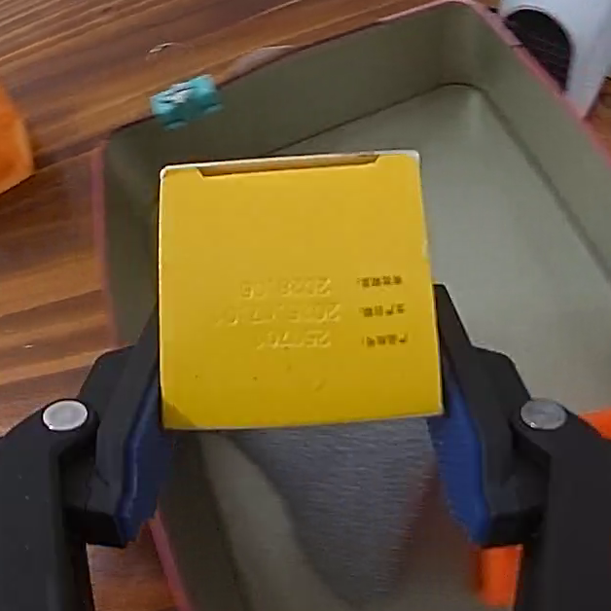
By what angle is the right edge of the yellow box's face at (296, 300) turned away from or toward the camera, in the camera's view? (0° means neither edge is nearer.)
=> Toward by 3 degrees.
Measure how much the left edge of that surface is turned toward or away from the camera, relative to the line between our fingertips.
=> Away by 3 degrees.
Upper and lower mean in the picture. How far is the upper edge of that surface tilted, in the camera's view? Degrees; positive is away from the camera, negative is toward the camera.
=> 2
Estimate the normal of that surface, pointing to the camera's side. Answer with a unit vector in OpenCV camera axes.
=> (-0.04, -0.03, -1.00)
